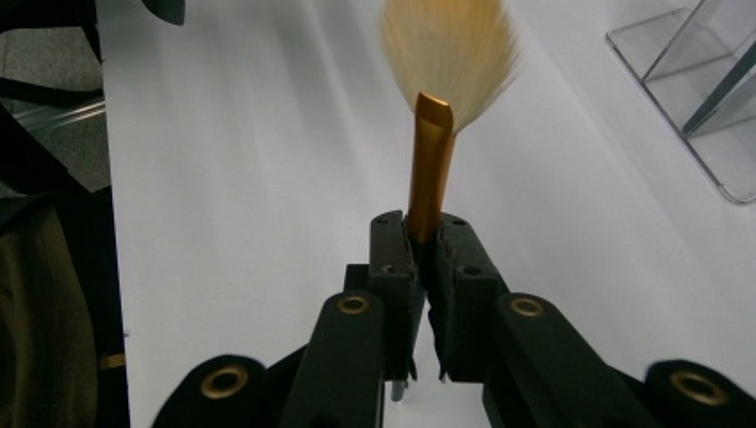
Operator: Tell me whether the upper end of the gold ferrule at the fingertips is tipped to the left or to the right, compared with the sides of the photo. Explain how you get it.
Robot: Ends: upper (441, 95); lower (418, 244)
Result: right
